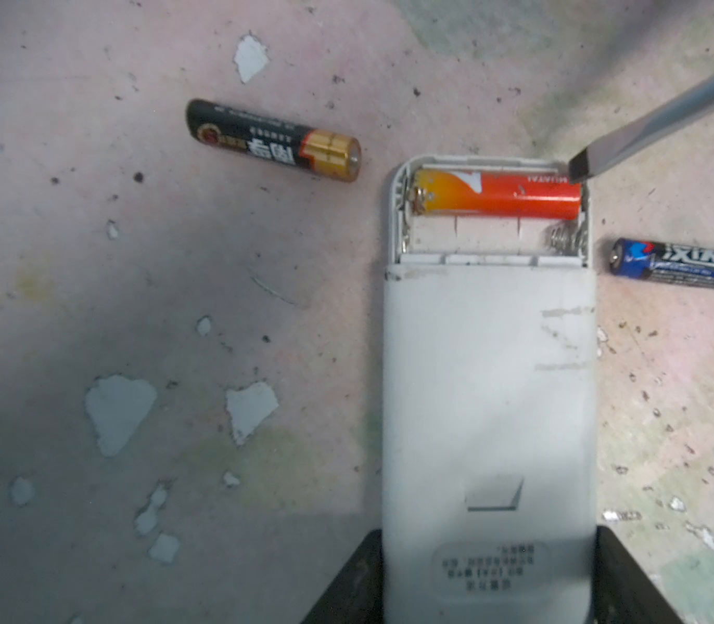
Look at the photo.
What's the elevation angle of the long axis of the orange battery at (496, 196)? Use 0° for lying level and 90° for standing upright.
0°.
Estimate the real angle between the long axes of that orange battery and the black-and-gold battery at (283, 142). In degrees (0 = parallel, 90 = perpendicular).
12°.
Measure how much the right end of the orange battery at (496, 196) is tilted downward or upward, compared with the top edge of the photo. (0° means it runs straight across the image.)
Down by 3°.
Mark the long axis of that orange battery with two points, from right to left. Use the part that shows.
(581, 200) and (411, 192)
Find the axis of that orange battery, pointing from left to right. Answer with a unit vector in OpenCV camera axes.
[0.95, 0.02, -0.31]
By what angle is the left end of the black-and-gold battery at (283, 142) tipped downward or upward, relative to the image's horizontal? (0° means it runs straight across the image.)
Up by 15°.
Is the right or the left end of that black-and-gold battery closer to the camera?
Right.
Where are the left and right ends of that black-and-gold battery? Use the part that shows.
(186, 116) and (360, 163)
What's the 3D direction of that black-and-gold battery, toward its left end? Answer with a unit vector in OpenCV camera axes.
[-0.92, -0.23, 0.33]
